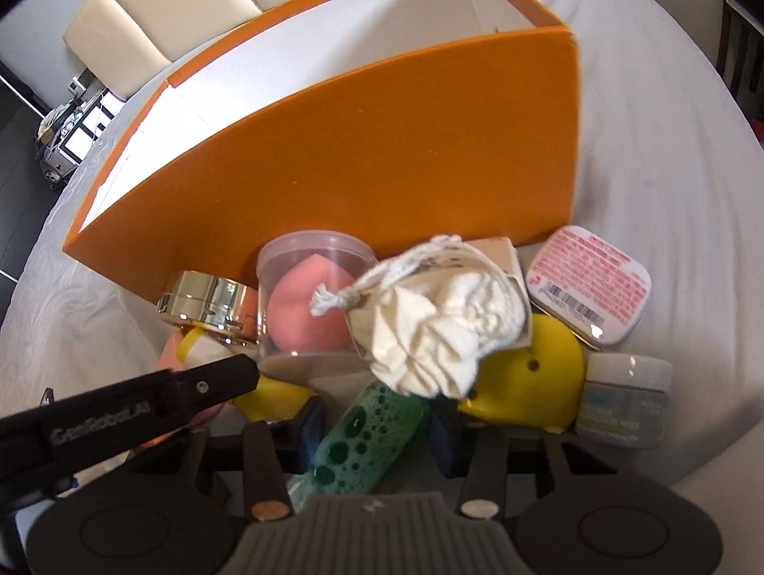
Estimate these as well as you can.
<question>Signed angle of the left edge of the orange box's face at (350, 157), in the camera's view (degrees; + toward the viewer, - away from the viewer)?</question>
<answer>-3</answer>
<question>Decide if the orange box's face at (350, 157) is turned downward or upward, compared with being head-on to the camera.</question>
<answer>Down.</answer>
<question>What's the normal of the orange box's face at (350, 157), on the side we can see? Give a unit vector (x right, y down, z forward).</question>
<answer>(0.01, 0.89, -0.47)</answer>
